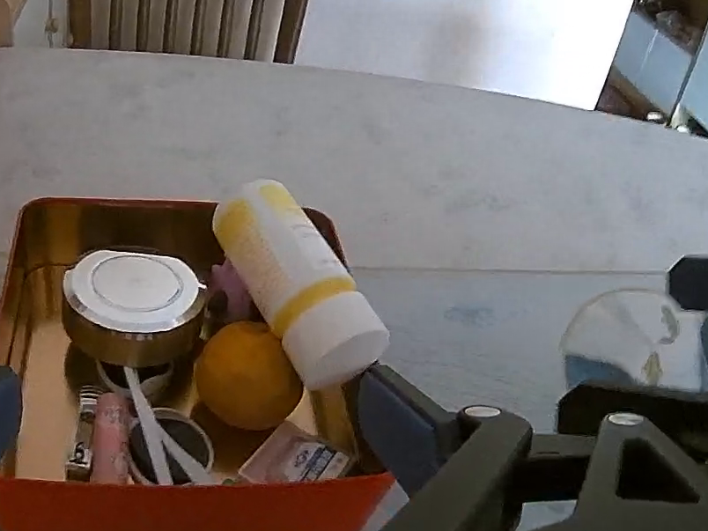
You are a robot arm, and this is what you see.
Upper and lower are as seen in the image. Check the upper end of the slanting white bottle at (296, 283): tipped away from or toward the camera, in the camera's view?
Away from the camera
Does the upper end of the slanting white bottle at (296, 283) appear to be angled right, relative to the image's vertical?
Nope
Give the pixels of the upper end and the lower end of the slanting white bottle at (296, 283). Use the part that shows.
(238, 190) and (354, 376)
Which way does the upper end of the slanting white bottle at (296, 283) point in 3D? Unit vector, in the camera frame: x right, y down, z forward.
[-0.51, -0.72, 0.46]
